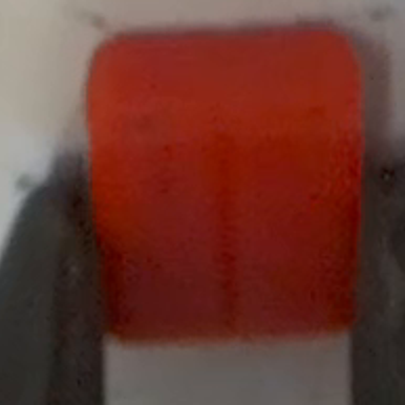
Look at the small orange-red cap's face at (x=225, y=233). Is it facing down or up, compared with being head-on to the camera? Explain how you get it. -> Normal (right, down, forward): x=0.01, y=0.69, z=-0.72
Result: down
